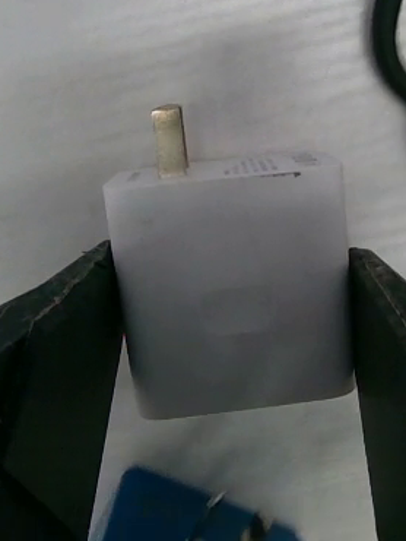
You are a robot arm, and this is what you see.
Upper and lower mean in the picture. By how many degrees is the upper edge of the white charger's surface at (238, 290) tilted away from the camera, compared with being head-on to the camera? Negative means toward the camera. -18
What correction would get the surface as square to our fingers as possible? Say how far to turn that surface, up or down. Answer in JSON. {"turn": "down", "degrees": 42}
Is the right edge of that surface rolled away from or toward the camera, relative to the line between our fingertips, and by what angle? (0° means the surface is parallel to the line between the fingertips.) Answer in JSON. {"direction": "away", "degrees": 4}
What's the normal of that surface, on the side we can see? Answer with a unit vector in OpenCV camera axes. x=-0.04, y=0.28, z=-0.96
